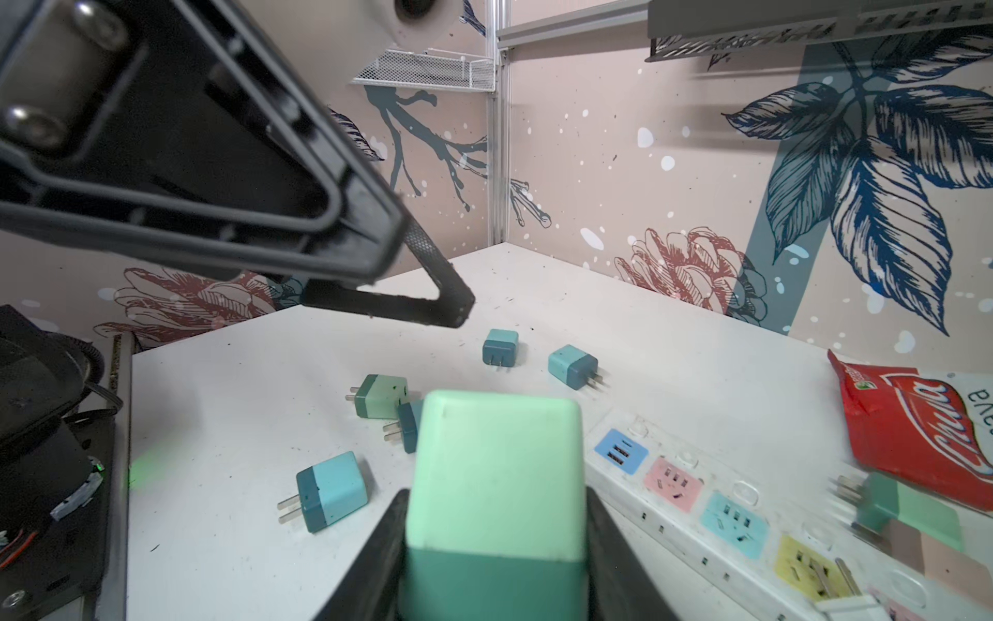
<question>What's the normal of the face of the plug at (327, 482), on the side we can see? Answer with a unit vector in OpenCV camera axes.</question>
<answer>x=0.03, y=-0.90, z=-0.43</answer>
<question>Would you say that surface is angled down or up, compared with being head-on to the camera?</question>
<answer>Up.</answer>
